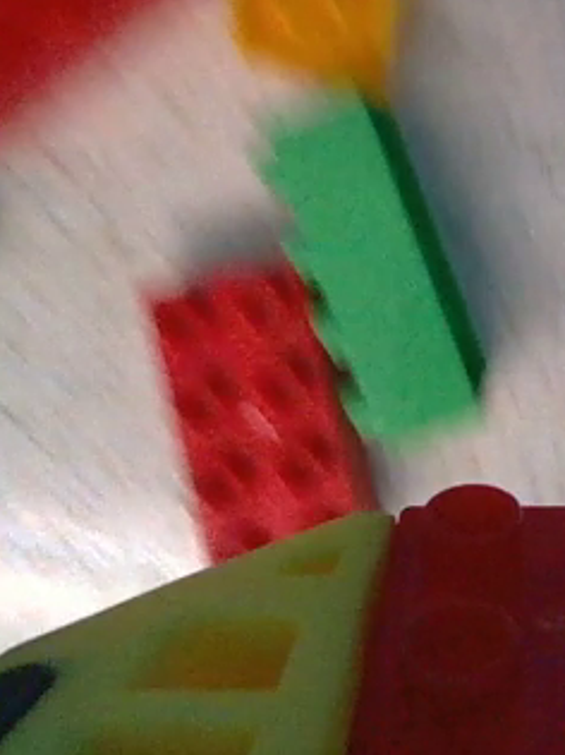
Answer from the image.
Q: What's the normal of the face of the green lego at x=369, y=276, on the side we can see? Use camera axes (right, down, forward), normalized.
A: (-0.26, 0.21, -0.94)
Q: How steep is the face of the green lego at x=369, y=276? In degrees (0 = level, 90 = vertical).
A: 0 degrees
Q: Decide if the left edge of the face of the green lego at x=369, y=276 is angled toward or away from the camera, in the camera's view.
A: Away from the camera
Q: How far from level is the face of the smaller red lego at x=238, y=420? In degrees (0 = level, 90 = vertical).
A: 1 degree
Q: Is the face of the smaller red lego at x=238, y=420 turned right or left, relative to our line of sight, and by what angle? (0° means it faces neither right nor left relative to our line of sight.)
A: 17 degrees left
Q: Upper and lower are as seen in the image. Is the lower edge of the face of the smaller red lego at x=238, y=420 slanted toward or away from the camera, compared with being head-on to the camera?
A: Away from the camera
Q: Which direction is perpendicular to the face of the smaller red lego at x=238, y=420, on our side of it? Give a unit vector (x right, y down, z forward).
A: (-0.25, 0.21, -0.95)
